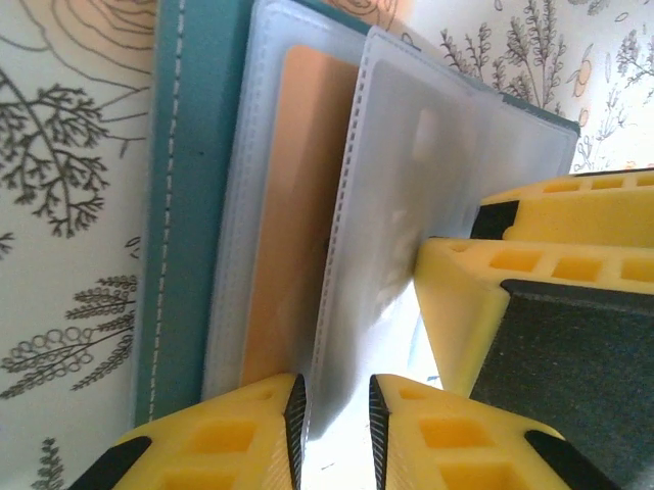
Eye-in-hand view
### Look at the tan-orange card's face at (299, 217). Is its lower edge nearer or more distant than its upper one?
more distant

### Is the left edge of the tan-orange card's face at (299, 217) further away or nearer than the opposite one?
nearer

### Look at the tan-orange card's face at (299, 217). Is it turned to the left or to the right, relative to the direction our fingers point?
right

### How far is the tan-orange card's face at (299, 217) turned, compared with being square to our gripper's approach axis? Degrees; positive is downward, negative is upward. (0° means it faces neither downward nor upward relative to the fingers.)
1

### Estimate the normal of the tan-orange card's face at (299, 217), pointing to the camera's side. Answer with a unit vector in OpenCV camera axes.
x=0.65, y=0.33, z=-0.68

